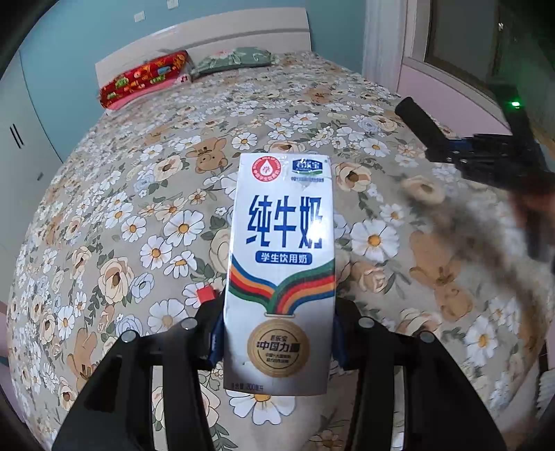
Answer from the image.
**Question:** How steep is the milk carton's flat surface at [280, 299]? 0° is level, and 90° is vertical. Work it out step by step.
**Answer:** Normal (right, down, forward): [0.00, -0.30, -0.95]
Up: [-0.08, -0.60, -0.80]
Result: 20 deg

